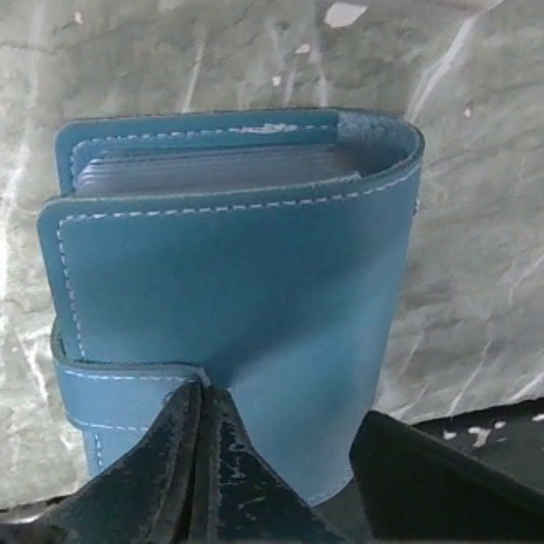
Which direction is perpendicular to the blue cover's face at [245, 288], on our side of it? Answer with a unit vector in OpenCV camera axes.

x=0.24, y=0.60, z=-0.76

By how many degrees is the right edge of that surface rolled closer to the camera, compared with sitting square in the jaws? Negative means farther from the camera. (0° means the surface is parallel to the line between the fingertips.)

-12

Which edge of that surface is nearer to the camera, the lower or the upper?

upper

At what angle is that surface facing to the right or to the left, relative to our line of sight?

16° right

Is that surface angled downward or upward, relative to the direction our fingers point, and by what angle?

9° up

